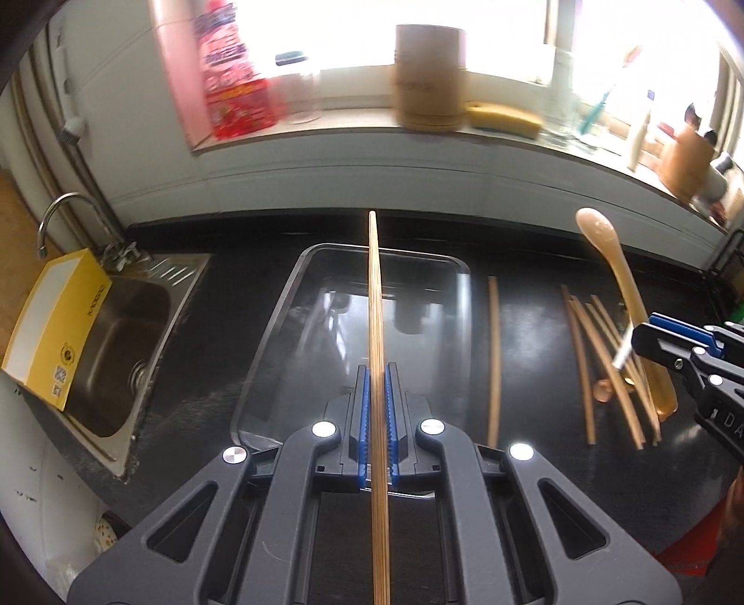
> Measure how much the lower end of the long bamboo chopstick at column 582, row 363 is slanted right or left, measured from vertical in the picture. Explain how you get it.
Ends: lower column 591, row 445; upper column 562, row 284
Result: 10° right
